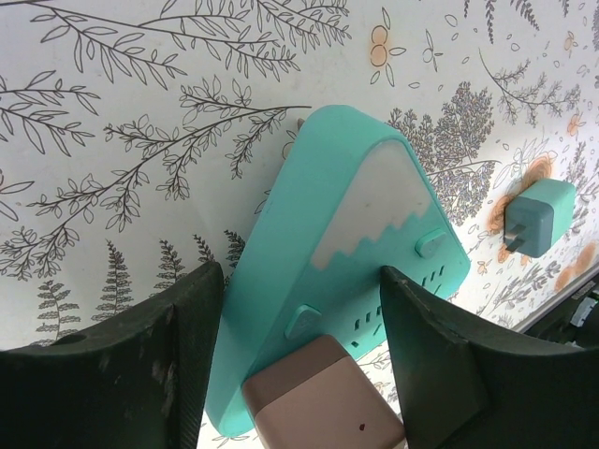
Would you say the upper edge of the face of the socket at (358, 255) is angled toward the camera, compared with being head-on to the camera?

yes

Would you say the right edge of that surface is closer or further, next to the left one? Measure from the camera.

further

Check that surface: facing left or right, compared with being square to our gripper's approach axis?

right

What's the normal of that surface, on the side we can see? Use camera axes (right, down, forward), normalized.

x=0.54, y=0.48, z=-0.69

